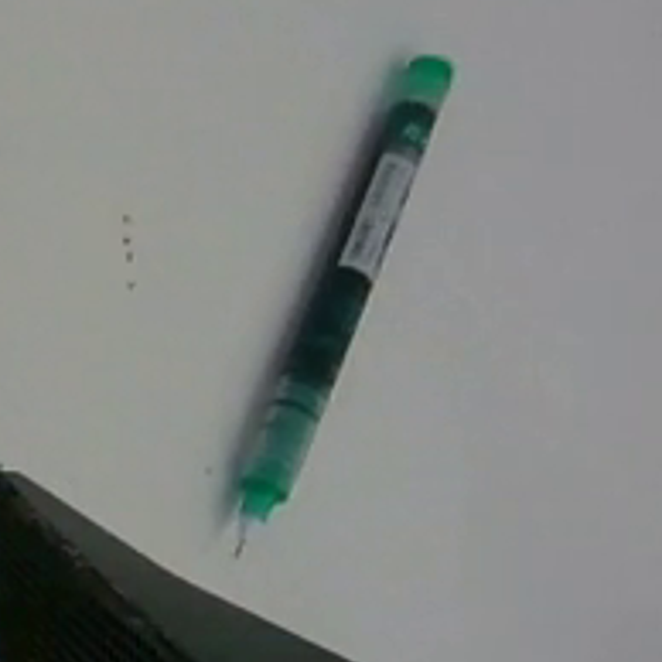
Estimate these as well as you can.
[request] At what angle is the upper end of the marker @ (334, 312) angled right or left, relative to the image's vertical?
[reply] 22° right
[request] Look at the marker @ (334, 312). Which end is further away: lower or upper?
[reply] The upper end
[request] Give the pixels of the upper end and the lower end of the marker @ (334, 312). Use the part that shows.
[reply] (437, 57) and (235, 552)
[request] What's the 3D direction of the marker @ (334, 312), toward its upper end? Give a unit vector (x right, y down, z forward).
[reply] (0.30, -0.81, 0.51)
